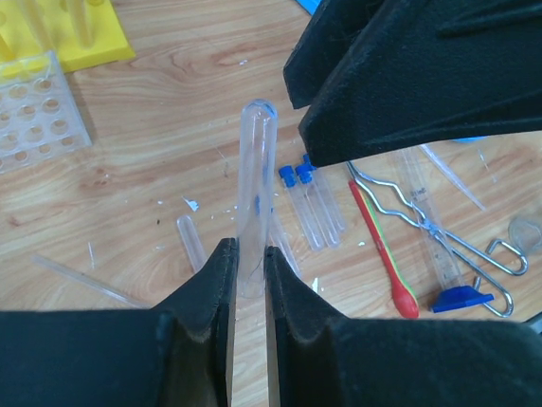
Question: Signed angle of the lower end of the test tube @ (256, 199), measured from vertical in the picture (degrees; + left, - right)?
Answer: 3

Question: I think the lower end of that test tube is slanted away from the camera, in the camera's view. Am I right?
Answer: yep

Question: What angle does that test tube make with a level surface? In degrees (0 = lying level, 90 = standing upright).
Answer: 37°

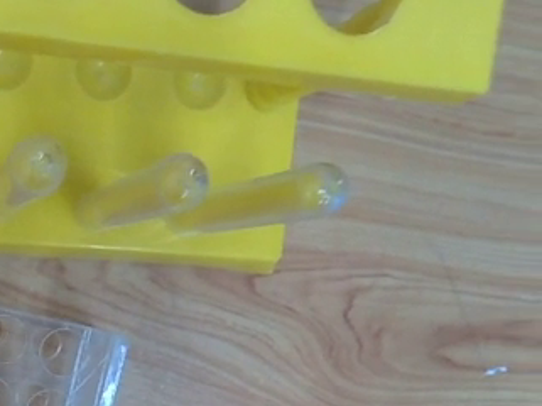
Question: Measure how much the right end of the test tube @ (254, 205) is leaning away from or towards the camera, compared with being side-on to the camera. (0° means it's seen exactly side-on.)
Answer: 57° towards

